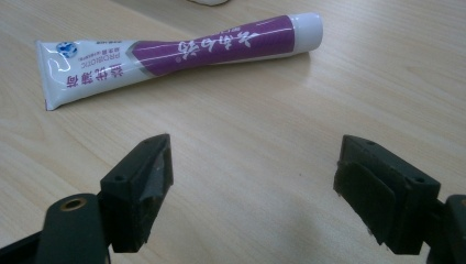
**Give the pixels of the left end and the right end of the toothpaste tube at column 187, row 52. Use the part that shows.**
column 33, row 80 and column 322, row 29

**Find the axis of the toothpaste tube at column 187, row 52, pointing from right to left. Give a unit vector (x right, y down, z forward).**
[-0.98, 0.19, -0.07]

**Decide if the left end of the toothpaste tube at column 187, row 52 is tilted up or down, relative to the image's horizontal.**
down

